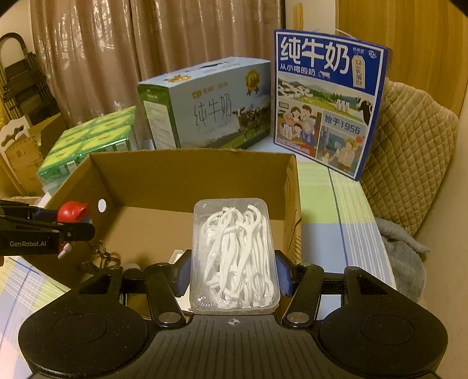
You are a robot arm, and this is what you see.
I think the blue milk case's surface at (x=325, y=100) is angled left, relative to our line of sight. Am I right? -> yes
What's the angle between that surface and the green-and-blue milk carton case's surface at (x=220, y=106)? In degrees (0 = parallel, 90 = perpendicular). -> 89°
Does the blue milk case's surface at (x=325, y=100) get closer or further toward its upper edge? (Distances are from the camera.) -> closer
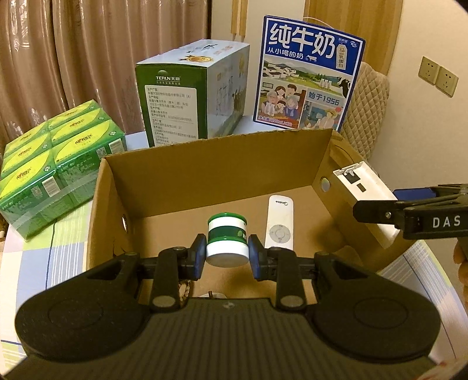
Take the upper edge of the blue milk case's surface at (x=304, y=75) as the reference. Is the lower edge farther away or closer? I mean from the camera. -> farther away
